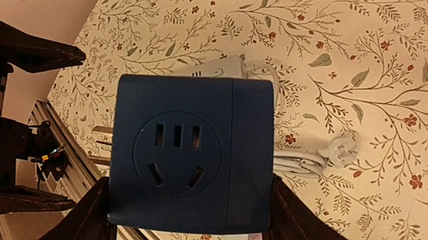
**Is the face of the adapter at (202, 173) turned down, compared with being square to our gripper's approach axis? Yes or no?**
no

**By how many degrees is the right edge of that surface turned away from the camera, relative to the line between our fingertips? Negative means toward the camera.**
-2

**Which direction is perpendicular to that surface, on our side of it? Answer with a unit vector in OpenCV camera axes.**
[0.06, -0.05, -1.00]

